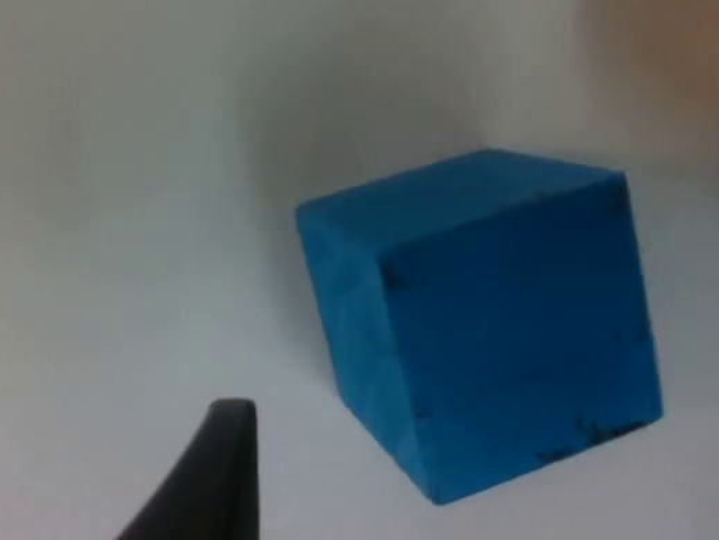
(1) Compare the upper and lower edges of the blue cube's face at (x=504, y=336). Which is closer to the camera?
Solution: the upper edge
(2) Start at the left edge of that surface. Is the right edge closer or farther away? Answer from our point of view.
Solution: farther away
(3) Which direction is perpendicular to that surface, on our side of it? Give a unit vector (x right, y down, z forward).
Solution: (0.33, 0.17, -0.93)
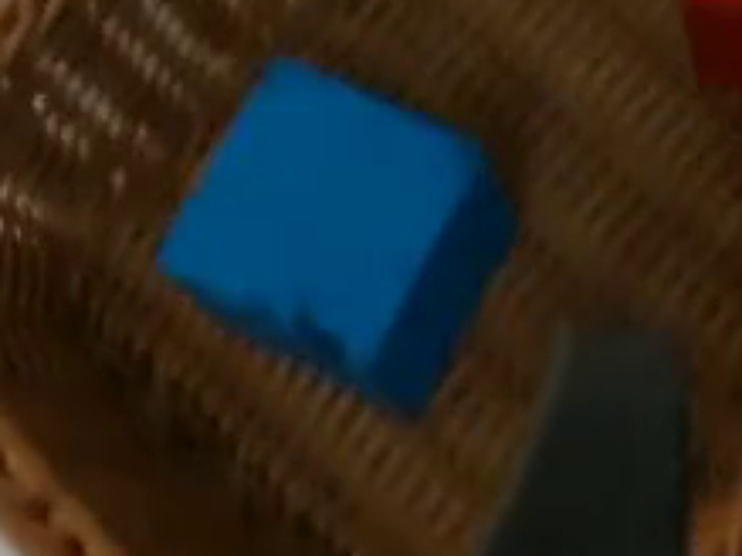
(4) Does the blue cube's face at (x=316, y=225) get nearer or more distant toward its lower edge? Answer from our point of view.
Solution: nearer
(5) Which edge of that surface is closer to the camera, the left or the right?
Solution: the right edge
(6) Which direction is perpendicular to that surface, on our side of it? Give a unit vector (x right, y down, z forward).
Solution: (-0.21, -0.26, -0.94)
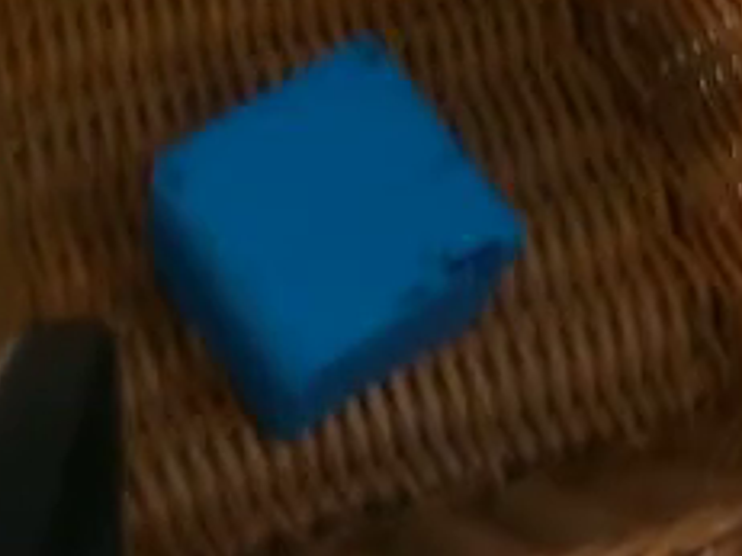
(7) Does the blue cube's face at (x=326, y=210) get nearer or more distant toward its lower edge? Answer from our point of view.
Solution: nearer
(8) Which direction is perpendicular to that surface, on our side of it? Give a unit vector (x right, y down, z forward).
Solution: (0.16, -0.31, -0.94)
